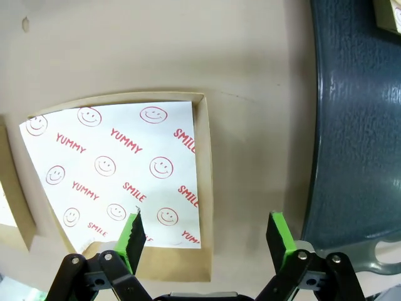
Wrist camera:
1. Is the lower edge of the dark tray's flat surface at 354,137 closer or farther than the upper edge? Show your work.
Normal (right, down, forward): [-0.06, 0.31, -0.95]
Result: farther
